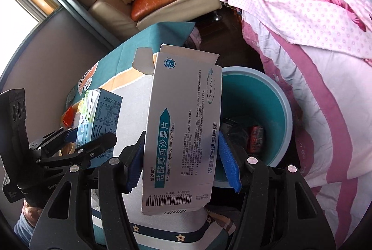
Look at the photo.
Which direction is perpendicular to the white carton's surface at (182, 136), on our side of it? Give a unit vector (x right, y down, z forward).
(0.34, -0.03, -0.94)
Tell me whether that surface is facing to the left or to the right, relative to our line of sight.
Right
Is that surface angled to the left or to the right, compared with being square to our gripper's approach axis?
Right
